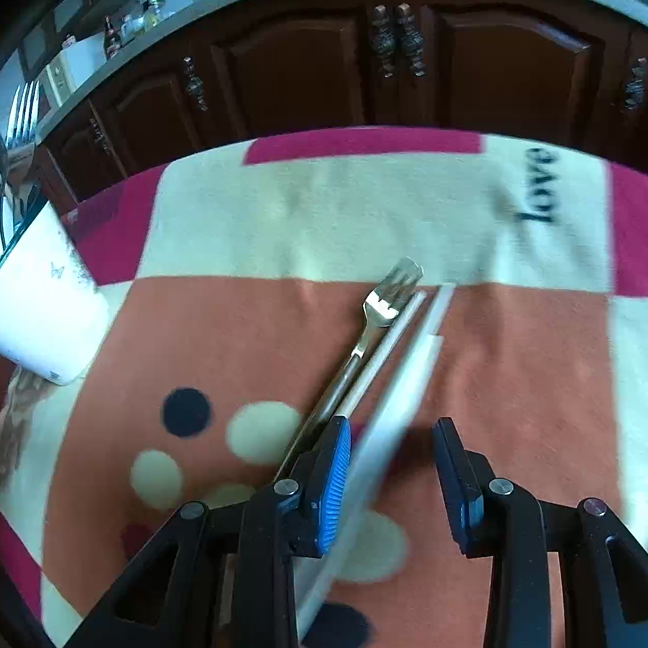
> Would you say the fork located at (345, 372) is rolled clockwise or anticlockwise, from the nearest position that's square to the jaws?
Clockwise.
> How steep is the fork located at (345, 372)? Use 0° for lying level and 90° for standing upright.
2 deg.
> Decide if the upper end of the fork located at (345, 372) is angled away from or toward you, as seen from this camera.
Away.
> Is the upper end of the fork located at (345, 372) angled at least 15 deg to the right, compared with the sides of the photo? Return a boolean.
True
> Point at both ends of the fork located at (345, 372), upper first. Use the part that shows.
(414, 261) and (278, 484)
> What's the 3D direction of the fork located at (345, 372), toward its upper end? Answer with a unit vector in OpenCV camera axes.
(0.54, -0.78, 0.33)
